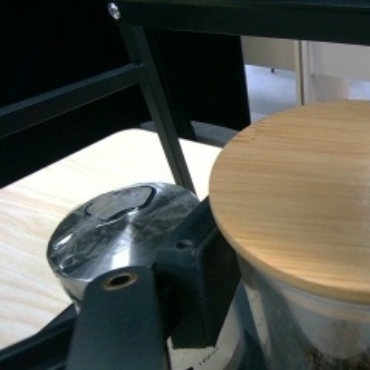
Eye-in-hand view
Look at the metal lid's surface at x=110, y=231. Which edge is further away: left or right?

left

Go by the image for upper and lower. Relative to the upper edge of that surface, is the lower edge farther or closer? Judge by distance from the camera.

closer

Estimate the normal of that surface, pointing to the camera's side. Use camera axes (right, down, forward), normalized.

x=-0.23, y=-0.77, z=-0.59

